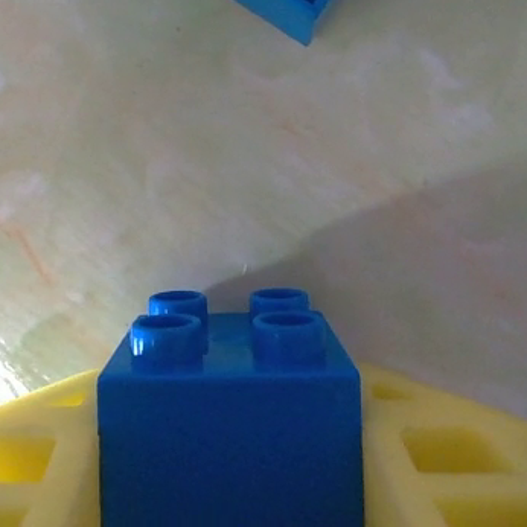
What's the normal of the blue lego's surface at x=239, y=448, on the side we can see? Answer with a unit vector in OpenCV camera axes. (0.04, 0.17, -0.98)
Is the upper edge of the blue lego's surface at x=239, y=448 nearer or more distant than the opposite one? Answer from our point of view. nearer
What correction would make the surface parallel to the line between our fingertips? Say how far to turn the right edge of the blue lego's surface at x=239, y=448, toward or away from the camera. turn it away from the camera by 1 deg
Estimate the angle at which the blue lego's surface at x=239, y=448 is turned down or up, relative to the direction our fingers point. up by 25 deg
